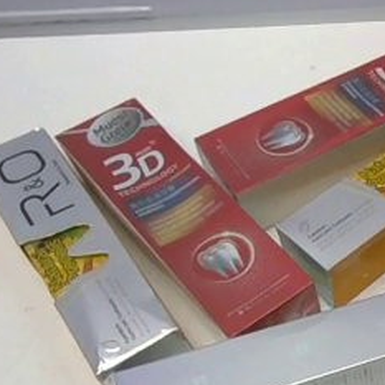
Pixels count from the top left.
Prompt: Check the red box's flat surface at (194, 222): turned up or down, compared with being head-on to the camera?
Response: Up.

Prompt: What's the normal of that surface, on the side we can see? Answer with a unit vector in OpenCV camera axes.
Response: [-0.27, -0.67, -0.69]

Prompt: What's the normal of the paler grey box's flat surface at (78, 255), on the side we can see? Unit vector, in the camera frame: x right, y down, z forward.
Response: [-0.28, -0.66, -0.69]

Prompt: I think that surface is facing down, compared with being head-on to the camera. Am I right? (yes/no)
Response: No.

